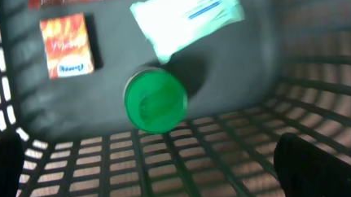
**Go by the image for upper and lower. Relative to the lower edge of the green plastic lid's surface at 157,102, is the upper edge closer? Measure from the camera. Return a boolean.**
True

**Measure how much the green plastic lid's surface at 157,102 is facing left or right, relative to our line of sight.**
Right by 9 deg.

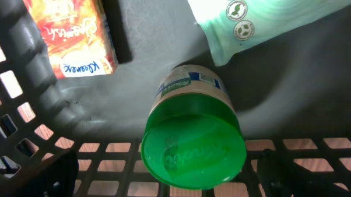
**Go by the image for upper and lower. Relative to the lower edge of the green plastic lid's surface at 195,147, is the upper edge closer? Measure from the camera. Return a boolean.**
True

